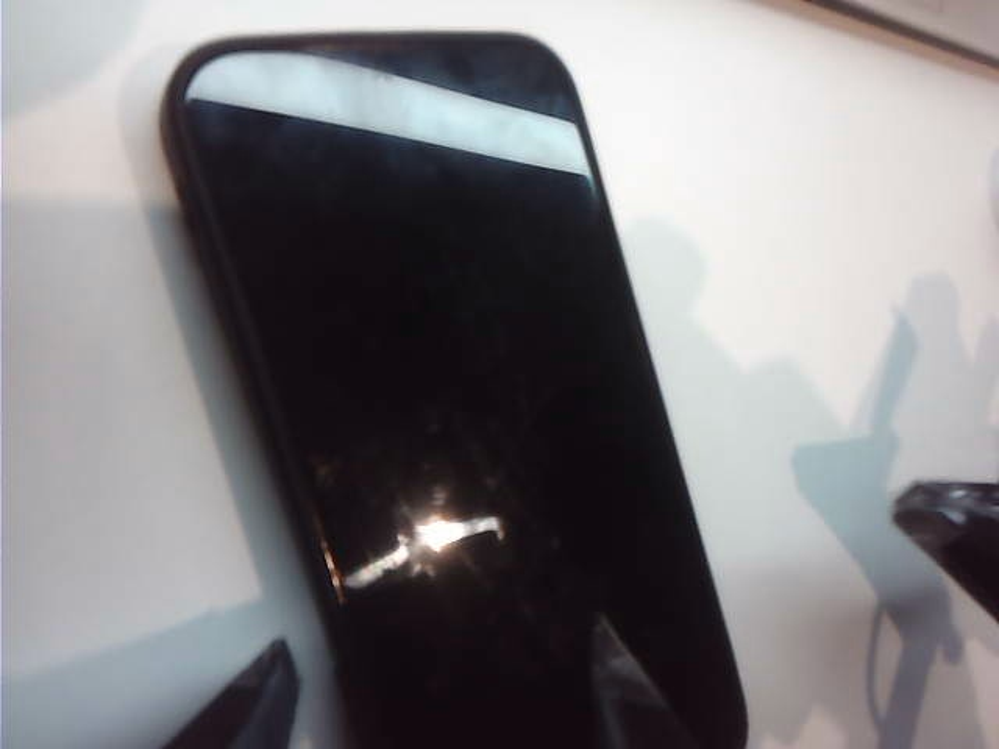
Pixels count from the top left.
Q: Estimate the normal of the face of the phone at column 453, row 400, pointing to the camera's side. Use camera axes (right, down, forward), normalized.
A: (0.57, -0.08, -0.82)
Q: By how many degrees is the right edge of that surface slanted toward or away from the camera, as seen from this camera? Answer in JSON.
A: {"direction": "away", "degrees": 31}
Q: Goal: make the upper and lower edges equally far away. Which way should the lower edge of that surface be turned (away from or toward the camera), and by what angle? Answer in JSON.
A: {"turn": "away", "degrees": 4}
